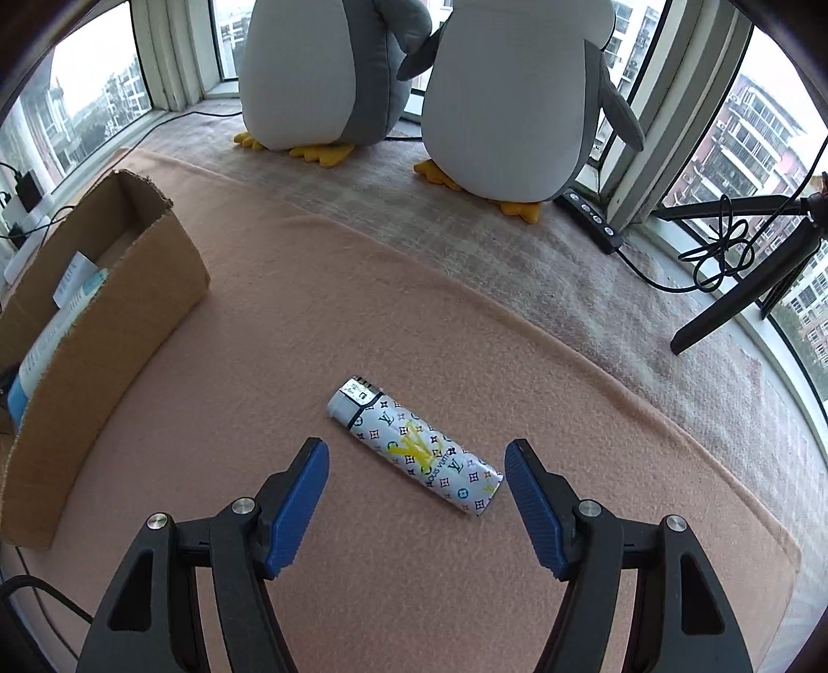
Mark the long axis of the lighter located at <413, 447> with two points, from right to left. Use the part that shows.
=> <491, 501> and <337, 390>
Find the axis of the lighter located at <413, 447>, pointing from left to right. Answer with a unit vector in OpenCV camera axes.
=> (0.80, 0.55, -0.23)
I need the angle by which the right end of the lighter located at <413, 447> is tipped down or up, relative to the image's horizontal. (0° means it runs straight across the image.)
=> Down by 36 degrees
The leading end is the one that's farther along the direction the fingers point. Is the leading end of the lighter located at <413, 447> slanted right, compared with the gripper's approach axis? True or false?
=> False
